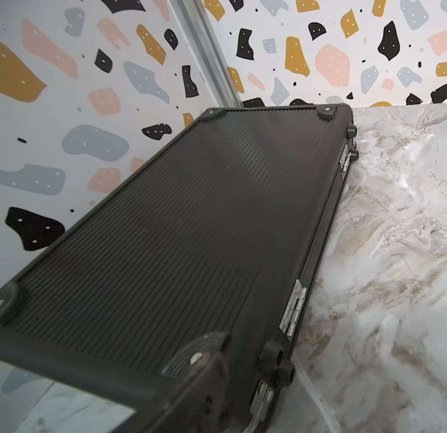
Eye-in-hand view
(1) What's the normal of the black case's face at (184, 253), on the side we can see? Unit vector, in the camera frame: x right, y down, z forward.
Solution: (-0.41, -0.68, -0.61)
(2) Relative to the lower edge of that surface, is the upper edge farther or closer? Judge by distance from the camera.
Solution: farther
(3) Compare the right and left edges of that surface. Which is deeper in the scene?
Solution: the left edge
